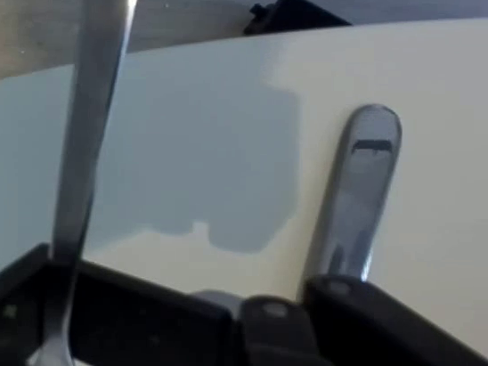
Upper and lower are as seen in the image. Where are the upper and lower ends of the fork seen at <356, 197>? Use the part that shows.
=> <381, 104> and <331, 286>
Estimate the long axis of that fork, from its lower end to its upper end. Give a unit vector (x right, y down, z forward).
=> x=0.23, y=-0.96, z=0.16
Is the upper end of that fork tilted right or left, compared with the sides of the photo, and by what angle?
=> 15° right
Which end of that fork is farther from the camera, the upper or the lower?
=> the upper end
